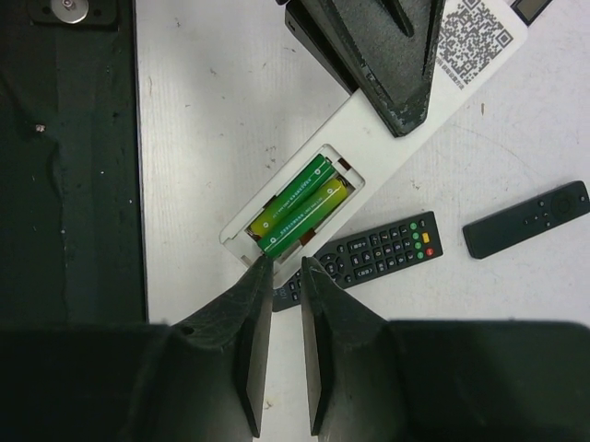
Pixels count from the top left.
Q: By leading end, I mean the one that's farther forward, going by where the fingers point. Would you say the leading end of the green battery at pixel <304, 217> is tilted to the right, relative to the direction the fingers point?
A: yes
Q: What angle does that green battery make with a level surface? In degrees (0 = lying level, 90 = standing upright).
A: 9°
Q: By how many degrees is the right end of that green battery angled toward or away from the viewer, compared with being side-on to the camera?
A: 0°
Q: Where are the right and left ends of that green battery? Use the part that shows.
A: <345, 182> and <264, 252>
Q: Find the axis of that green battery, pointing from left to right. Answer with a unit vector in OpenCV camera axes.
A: (0.76, -0.65, -0.03)
